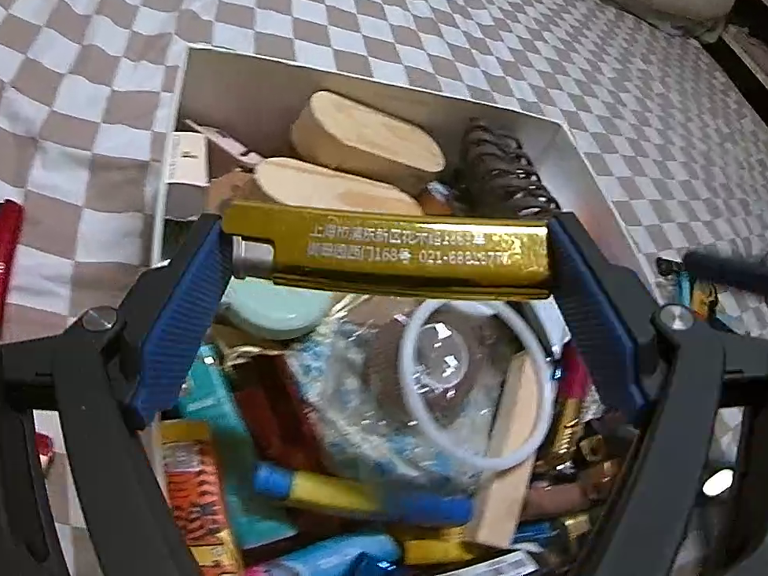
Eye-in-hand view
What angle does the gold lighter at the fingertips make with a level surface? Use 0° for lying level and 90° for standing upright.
21°
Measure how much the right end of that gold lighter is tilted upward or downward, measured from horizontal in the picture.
Down by 6°
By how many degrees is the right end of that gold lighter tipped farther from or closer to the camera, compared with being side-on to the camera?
Farther by 2°
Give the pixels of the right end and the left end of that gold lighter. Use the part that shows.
<552, 266> and <220, 232>
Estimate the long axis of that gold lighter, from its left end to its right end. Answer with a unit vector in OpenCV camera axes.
x=0.99, y=0.10, z=0.04
